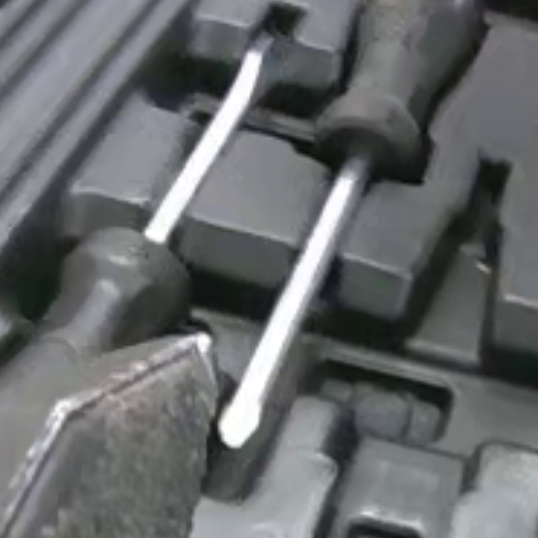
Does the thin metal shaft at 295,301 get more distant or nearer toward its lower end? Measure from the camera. Nearer
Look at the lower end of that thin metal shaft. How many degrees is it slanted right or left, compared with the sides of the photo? 25° left
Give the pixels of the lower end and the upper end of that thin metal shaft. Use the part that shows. 228,446 and 362,155
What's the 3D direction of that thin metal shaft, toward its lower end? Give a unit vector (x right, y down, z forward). x=-0.34, y=0.69, z=-0.64
